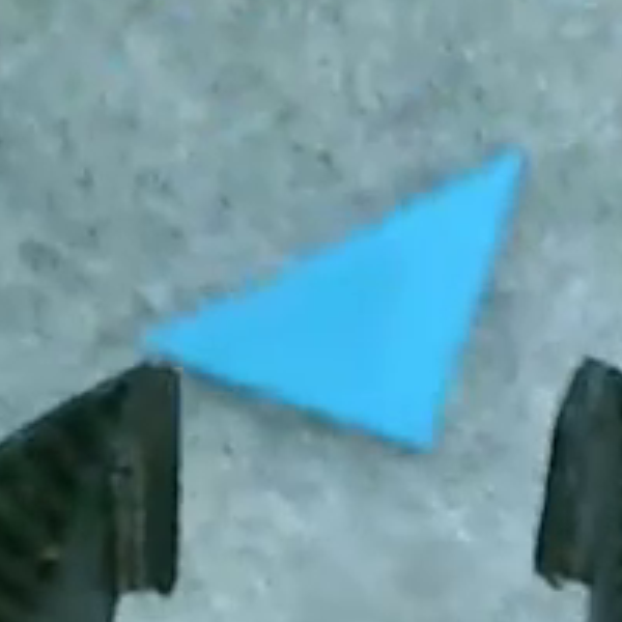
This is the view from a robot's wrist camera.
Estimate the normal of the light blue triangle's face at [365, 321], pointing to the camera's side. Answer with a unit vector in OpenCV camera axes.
[-0.17, 0.11, -0.98]
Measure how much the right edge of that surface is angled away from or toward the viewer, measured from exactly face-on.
toward the viewer by 8°
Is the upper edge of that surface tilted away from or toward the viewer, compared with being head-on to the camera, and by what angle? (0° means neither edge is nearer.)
toward the viewer by 7°
